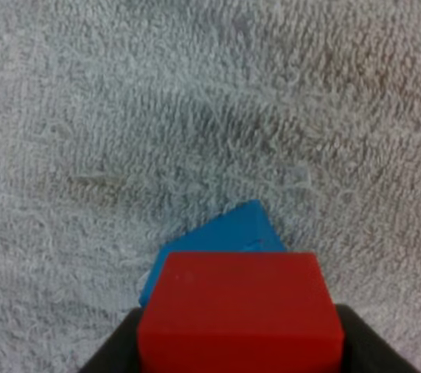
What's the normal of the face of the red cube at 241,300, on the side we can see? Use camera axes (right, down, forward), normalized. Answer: x=-0.03, y=-0.92, z=-0.39
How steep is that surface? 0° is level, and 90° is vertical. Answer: 86°.
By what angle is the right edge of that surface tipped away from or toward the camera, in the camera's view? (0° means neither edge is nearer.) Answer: 0°.
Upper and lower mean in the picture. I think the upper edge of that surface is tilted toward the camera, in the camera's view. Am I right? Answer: No.
